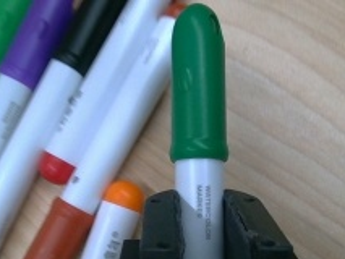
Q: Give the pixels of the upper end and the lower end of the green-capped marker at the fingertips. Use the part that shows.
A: [196, 4] and [201, 162]
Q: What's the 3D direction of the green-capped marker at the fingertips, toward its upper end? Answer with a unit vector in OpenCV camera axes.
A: x=-0.03, y=-0.97, z=0.24
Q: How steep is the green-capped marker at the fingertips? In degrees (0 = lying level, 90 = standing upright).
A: 4 degrees
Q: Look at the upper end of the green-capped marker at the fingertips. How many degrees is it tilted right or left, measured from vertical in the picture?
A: left by 2 degrees
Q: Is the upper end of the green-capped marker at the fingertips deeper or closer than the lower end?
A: deeper
